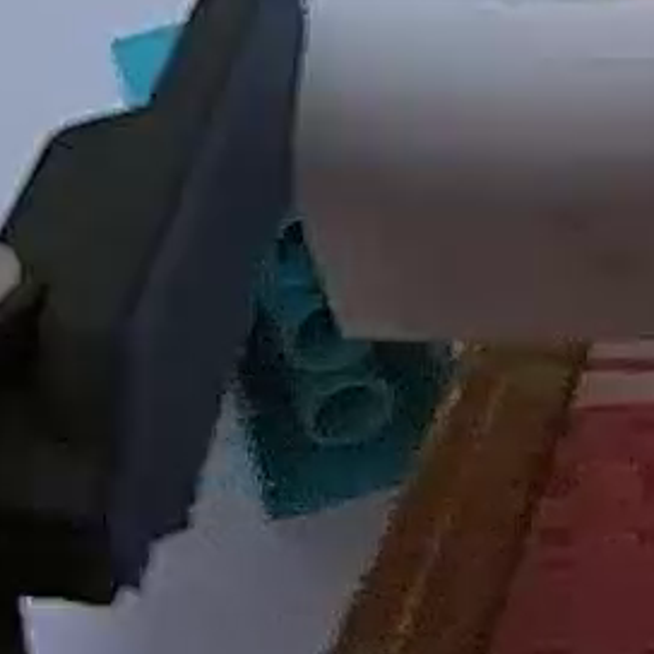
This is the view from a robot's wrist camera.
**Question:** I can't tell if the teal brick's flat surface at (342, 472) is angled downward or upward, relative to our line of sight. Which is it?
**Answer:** down

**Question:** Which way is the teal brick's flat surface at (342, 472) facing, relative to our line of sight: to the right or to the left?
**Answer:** right

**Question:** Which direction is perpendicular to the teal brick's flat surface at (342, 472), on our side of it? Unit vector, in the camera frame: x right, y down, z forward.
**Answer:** (0.30, 0.55, -0.78)

